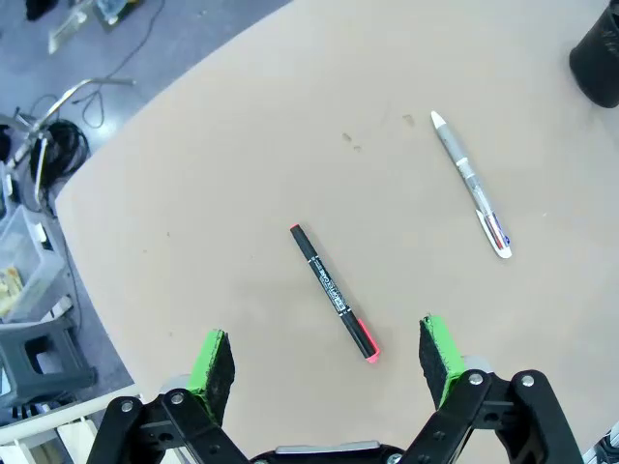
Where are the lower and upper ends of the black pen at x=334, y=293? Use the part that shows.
x=375, y=360 and x=292, y=226
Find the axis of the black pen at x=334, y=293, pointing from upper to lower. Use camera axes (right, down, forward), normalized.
(0.52, 0.84, -0.15)
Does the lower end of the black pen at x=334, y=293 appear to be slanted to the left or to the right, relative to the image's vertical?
to the right
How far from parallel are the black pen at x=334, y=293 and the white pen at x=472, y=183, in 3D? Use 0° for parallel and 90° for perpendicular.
8 deg
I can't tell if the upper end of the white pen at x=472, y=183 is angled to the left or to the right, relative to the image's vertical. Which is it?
to the left
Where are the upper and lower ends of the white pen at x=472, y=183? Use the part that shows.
x=432, y=111 and x=506, y=258
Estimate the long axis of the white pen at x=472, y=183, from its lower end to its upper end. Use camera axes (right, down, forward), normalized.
(-0.41, -0.90, 0.14)
